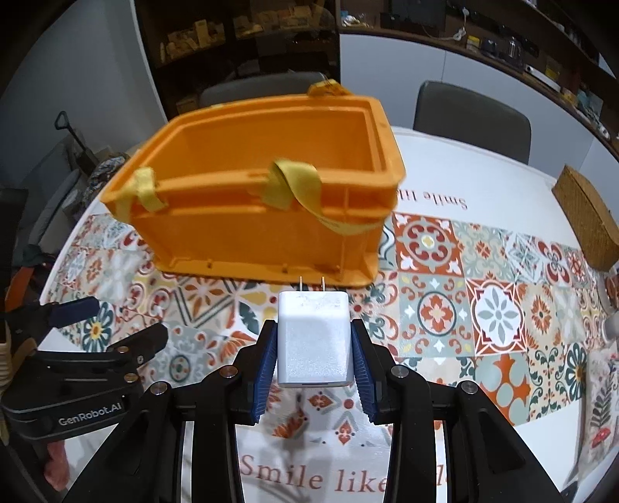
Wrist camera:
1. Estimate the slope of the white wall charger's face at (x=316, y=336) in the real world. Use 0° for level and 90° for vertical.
10 deg
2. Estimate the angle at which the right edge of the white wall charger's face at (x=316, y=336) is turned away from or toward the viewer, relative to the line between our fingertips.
2 deg toward
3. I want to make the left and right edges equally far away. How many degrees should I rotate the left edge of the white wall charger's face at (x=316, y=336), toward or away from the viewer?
turn it 1 deg toward the viewer
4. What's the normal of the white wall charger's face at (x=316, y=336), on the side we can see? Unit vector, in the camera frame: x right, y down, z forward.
x=-0.04, y=-0.44, z=-0.89
